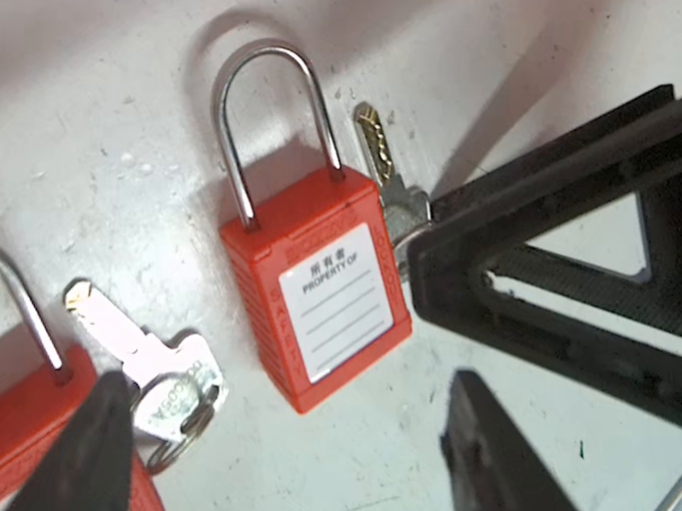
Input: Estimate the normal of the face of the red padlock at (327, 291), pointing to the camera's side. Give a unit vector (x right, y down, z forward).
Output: x=0.53, y=0.36, z=-0.77
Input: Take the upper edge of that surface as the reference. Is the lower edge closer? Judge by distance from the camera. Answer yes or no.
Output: No.
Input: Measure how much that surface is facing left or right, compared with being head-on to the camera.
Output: Right by 34 deg.
